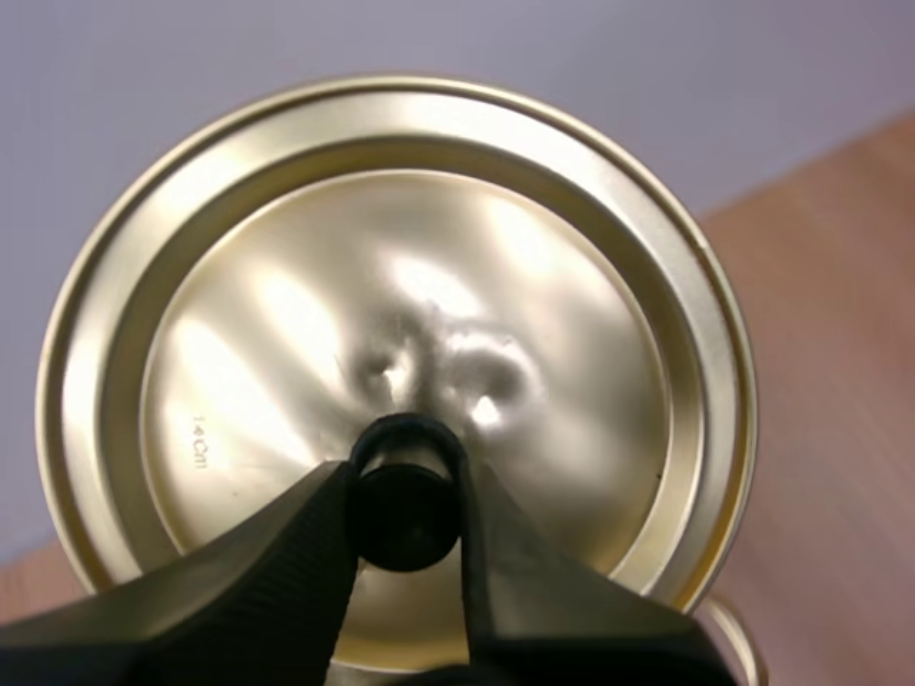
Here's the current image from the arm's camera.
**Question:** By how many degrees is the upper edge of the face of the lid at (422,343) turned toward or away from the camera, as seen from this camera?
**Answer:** 0°

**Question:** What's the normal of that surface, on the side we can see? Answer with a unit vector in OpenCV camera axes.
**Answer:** (0.02, 0.00, -1.00)

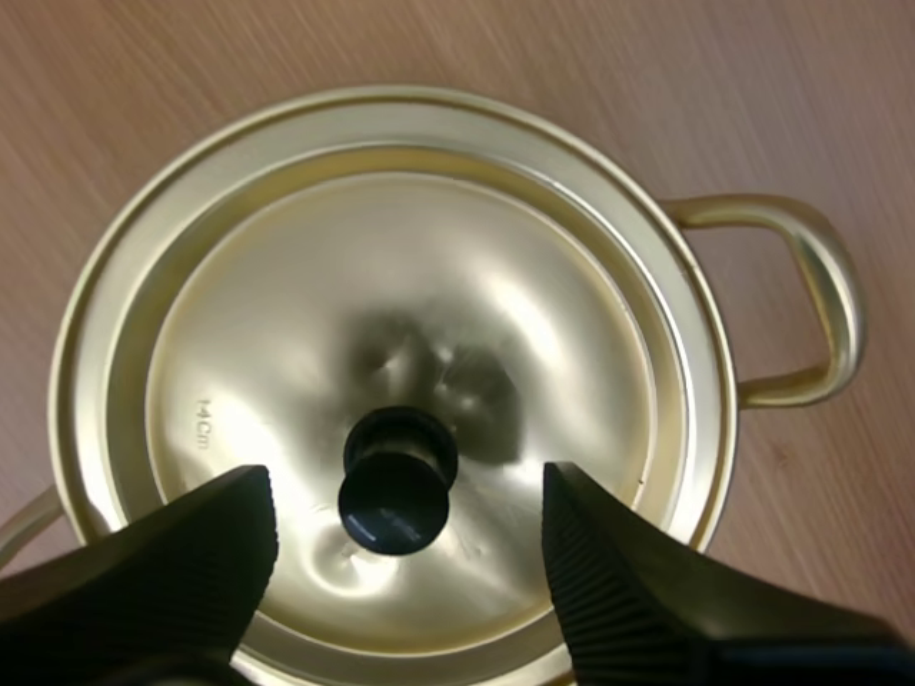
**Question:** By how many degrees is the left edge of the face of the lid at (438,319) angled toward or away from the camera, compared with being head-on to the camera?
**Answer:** 3° away

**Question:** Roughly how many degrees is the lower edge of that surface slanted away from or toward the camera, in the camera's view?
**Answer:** 7° away

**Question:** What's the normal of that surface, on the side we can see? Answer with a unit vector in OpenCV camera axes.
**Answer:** (-0.02, 0.17, -0.99)

